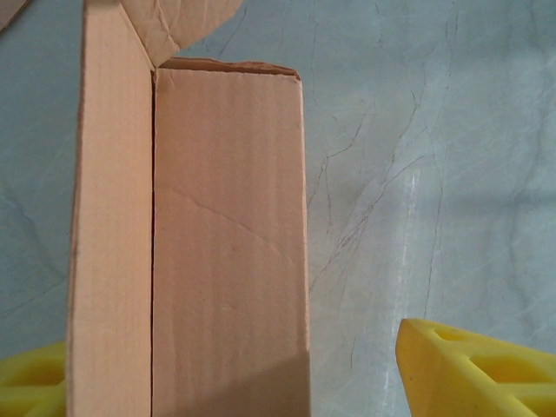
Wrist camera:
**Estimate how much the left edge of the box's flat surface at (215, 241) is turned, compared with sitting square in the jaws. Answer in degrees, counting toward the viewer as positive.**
11

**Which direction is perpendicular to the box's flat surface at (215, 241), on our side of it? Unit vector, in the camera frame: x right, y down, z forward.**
[0.21, -0.15, -0.97]

